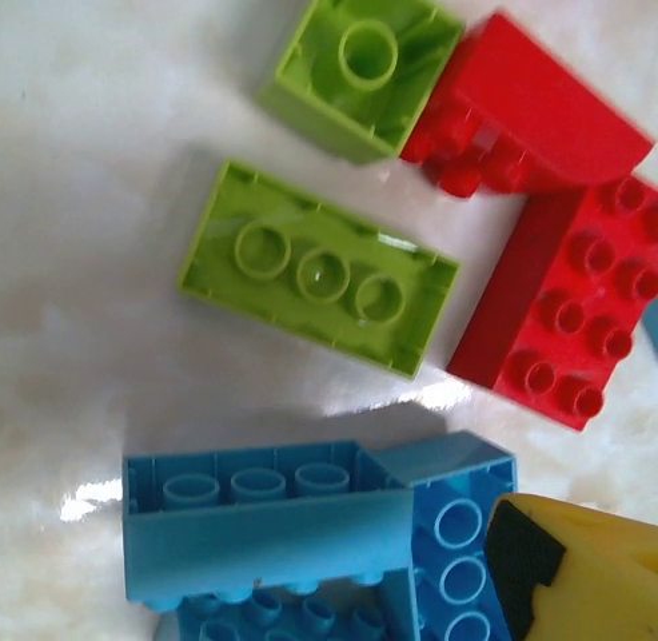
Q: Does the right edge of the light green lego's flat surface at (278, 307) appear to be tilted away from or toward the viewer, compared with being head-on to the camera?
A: away from the viewer
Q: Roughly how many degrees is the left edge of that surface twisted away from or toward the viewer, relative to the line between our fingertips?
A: toward the viewer by 12 deg
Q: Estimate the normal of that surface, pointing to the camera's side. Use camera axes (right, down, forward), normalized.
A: (0.38, 0.21, -0.90)
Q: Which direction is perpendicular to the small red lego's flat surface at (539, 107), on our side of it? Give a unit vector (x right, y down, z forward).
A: (0.36, 0.15, -0.92)
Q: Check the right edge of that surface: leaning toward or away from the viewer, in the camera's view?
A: away from the viewer
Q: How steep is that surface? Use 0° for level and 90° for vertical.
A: 1 deg
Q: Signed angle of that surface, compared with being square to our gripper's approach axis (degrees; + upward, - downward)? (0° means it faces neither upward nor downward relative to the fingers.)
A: 17
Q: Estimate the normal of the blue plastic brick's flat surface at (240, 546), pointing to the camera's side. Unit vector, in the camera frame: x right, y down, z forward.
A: (0.31, 0.08, -0.95)
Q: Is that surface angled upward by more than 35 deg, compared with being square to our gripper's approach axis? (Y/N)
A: N
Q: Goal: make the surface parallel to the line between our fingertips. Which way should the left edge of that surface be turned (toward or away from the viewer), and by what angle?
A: turn it away from the viewer by 7 deg
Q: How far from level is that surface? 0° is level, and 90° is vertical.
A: 5 deg
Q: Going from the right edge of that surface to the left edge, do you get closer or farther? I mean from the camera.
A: closer
